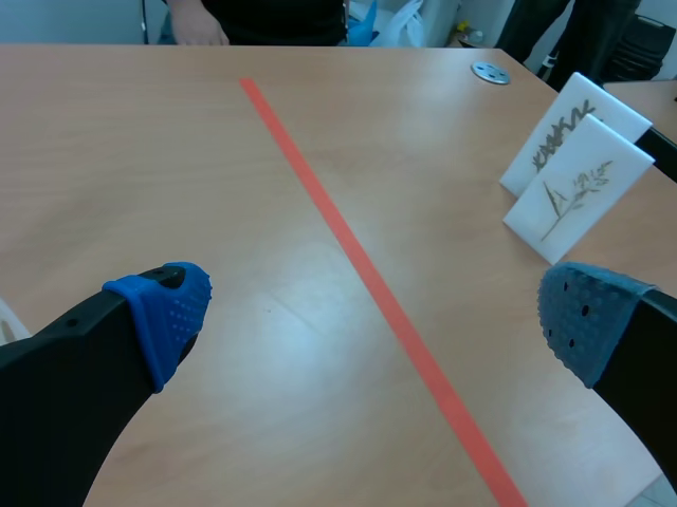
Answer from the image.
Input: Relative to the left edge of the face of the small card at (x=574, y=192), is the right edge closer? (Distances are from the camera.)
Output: Yes
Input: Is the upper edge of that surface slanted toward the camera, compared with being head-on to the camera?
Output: Yes
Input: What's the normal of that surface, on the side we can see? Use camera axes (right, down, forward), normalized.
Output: [-0.77, 0.32, -0.55]
